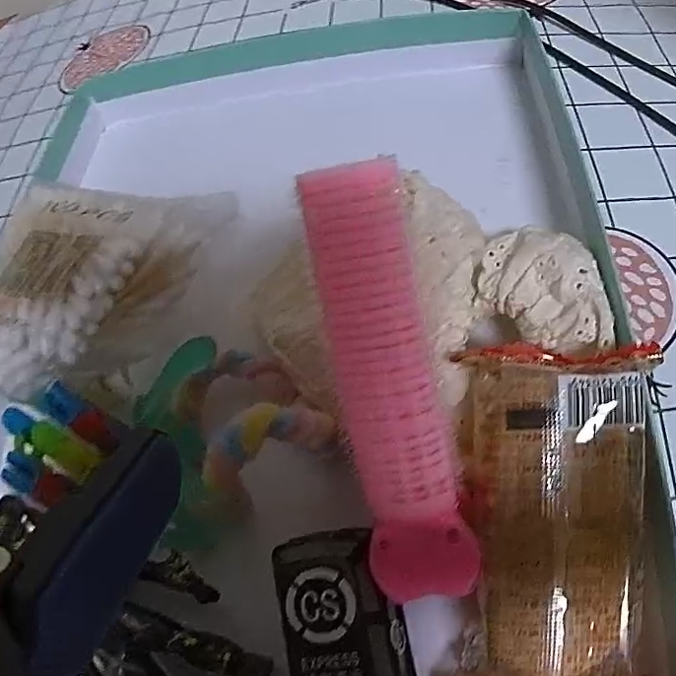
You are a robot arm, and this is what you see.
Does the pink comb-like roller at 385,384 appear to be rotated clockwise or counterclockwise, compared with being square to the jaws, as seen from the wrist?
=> counterclockwise
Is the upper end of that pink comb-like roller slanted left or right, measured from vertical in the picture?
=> left
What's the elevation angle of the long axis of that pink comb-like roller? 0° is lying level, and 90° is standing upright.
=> 48°
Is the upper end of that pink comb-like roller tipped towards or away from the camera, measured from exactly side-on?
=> towards the camera
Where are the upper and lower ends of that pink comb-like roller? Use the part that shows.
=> 343,164 and 432,601
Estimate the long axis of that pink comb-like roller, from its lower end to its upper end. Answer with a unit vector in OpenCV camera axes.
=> x=-0.20, y=-0.93, z=-0.30
